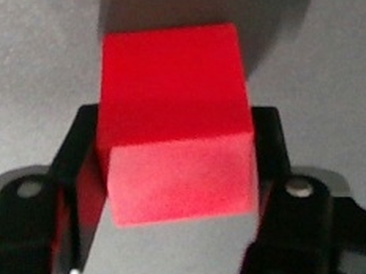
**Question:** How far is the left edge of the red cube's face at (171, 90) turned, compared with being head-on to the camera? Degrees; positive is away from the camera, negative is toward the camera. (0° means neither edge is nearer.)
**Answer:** 4

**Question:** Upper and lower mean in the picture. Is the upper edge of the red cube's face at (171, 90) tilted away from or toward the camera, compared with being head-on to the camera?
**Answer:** away from the camera

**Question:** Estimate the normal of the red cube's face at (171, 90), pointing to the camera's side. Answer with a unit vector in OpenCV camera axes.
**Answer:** x=-0.04, y=-0.64, z=-0.77

